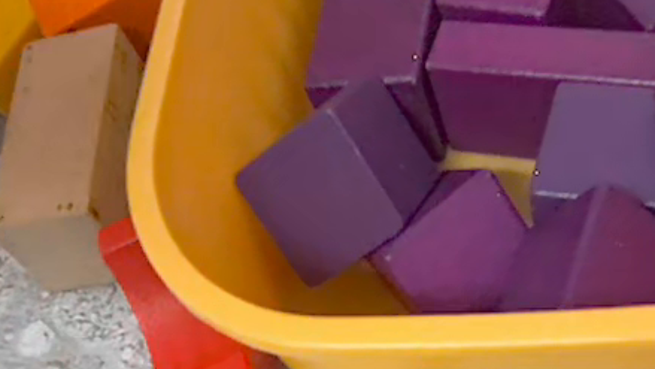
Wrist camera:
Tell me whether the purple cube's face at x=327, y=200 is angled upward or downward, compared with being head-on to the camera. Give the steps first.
Normal (right, down, forward): x=-0.35, y=0.35, z=-0.87
Result: downward
